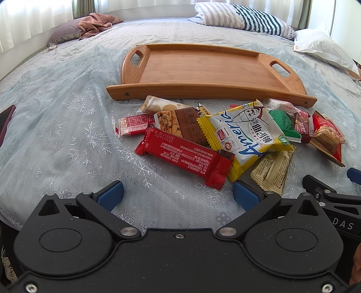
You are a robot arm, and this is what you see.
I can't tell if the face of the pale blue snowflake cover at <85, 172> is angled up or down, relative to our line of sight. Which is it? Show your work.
Normal (right, down, forward): [0.03, -0.67, -0.74]
Result: up
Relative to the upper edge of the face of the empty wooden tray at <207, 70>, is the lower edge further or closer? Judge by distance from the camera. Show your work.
Normal (right, down, forward): [0.03, -0.66, -0.75]
Result: closer
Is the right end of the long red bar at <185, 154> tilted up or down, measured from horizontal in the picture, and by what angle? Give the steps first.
Ends: right <228, 173>; left <141, 135>
Result: 23 degrees down
